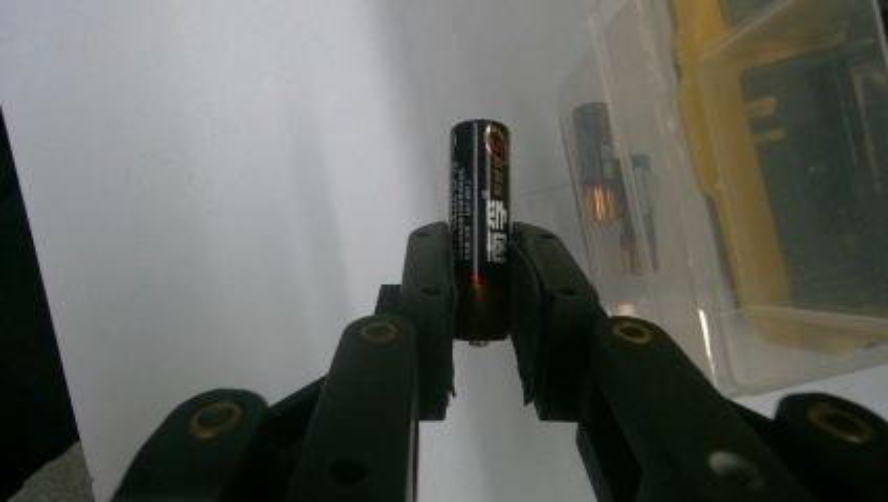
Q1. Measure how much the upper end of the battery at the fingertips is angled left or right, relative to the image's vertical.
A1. 0 degrees

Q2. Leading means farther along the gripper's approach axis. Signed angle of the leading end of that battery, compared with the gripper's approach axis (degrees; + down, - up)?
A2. -68

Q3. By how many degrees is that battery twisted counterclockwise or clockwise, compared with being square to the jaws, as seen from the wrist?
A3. 0 degrees

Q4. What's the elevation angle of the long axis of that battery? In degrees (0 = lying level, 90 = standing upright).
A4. 2 degrees

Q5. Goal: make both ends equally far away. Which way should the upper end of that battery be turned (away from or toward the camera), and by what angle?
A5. turn it 7 degrees toward the camera

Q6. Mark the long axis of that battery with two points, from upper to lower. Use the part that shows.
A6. x=481, y=120 and x=479, y=344

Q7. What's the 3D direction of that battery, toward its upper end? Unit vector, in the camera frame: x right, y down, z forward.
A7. x=0.01, y=-1.00, z=0.07

